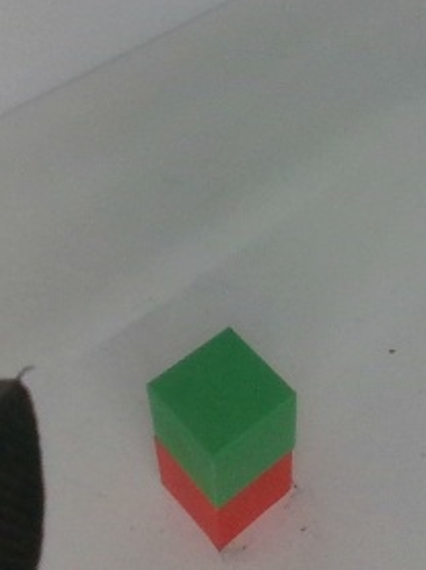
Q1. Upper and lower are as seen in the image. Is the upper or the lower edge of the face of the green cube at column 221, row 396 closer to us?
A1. Lower.

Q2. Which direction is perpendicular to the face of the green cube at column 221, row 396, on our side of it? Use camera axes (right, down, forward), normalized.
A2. x=-0.04, y=-0.59, z=-0.81

